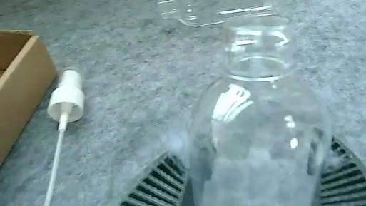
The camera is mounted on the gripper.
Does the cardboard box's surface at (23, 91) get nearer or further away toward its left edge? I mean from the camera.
nearer
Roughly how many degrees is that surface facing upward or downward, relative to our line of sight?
down by 8 degrees
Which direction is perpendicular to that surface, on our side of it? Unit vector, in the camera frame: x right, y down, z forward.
(0.97, 0.09, -0.21)
